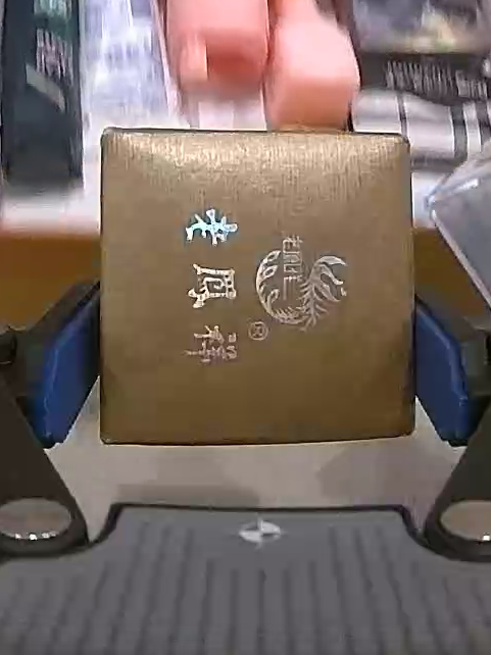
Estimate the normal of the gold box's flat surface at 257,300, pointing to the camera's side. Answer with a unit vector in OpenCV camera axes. x=0.05, y=0.11, z=-0.99
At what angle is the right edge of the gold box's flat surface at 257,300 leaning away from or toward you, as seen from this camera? Away by 4 degrees.
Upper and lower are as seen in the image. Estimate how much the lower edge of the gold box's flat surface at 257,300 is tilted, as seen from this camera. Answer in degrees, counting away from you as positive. 4
